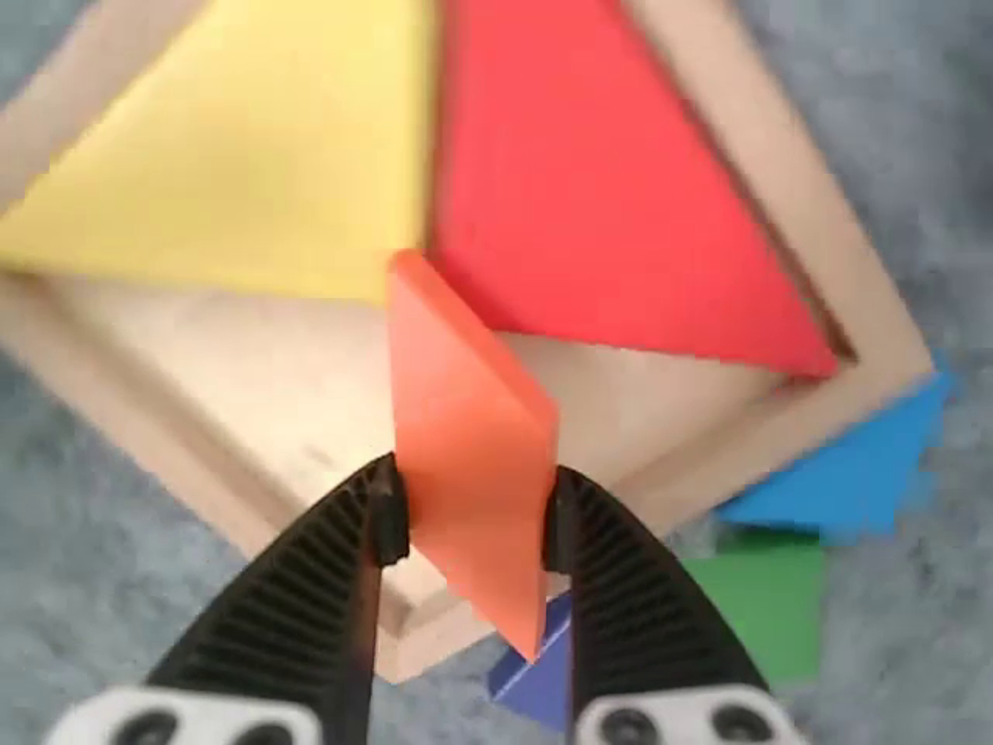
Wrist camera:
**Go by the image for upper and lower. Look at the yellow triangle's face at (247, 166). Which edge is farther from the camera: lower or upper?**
the lower edge

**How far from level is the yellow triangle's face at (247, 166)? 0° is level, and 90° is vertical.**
1°

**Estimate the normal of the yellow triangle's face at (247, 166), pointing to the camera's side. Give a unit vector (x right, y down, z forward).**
(-0.01, 0.41, -0.91)

